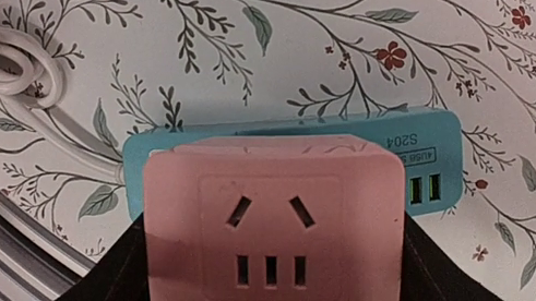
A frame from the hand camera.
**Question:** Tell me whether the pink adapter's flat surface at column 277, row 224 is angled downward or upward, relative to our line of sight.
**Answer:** down

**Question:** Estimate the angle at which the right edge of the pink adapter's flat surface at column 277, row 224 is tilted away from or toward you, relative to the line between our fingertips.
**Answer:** toward by 5 degrees

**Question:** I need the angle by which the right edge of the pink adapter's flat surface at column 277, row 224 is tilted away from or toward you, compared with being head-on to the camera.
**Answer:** toward by 4 degrees

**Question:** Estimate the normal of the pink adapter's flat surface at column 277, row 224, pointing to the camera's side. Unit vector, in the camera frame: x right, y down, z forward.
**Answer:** [-0.09, 0.07, -0.99]

